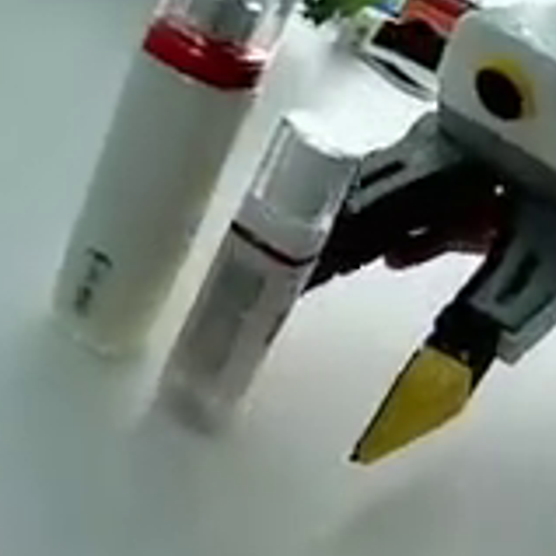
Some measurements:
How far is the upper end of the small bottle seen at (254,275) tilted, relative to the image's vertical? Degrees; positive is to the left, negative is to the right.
-24
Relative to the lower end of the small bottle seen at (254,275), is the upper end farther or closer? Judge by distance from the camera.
Closer.
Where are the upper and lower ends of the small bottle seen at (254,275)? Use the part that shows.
(319,129) and (188,422)
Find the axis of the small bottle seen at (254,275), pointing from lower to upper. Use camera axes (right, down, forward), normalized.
[0.38, -0.81, -0.45]
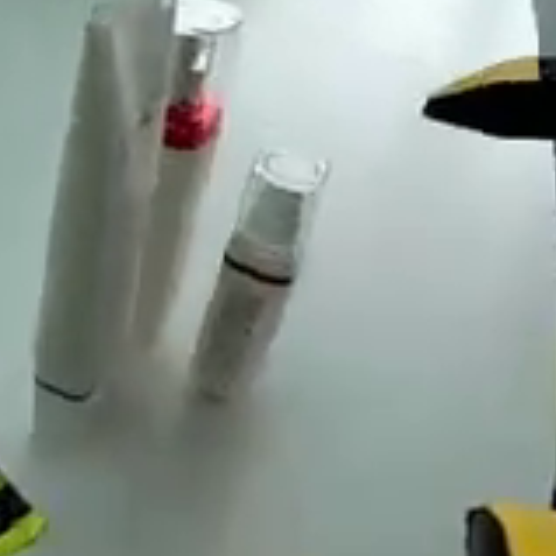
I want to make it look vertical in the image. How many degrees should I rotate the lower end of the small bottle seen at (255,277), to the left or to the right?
Turn it right by 19°.
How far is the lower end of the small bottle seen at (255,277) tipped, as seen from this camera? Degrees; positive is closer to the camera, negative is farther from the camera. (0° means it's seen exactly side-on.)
-34
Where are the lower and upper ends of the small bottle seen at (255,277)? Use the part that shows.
(211,399) and (297,153)
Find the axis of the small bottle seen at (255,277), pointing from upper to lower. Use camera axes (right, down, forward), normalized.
[-0.29, 0.79, 0.53]
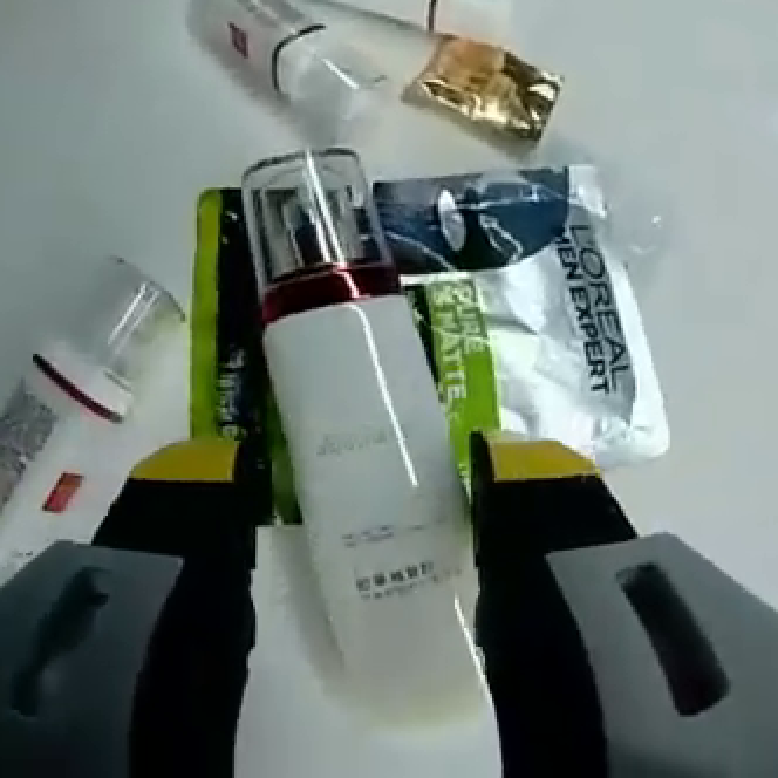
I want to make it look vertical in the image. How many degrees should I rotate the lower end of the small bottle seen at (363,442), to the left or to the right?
Turn it left by 12°.
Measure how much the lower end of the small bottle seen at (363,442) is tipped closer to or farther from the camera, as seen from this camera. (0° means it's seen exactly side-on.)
Closer by 6°.
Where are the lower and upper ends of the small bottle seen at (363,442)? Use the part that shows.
(431,720) and (306,152)
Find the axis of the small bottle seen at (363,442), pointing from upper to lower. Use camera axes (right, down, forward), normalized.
[0.22, 0.96, -0.17]
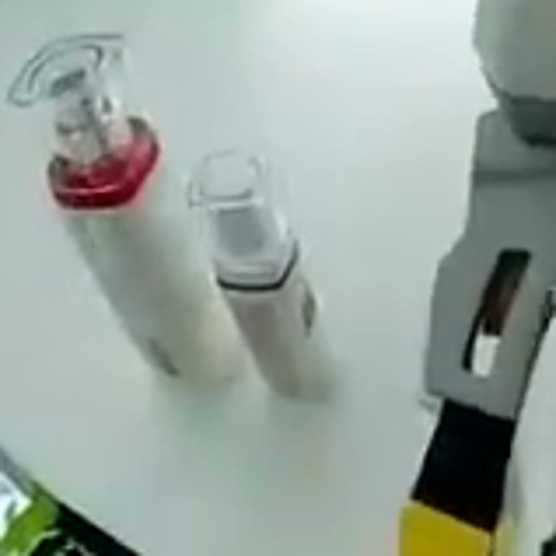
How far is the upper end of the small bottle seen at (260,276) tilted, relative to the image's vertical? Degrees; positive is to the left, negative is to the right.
19
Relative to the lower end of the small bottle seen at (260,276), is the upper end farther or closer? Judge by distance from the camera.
Closer.
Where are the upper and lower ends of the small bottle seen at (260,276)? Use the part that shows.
(219,151) and (307,400)
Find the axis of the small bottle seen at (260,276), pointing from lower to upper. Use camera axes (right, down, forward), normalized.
[-0.24, -0.71, -0.66]
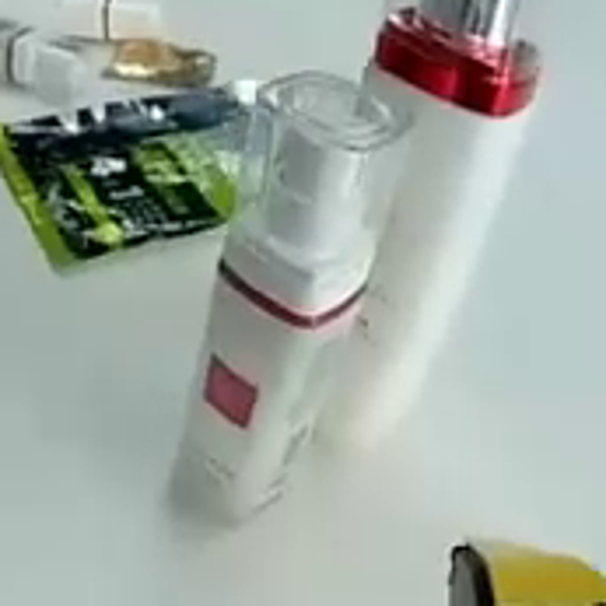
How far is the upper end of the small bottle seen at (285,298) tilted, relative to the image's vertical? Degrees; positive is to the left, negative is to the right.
-15
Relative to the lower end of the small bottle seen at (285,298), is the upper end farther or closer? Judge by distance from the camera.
Closer.
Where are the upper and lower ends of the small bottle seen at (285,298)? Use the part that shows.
(337,76) and (216,515)
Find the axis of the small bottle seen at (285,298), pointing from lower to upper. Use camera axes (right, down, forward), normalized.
[0.24, -0.80, -0.54]
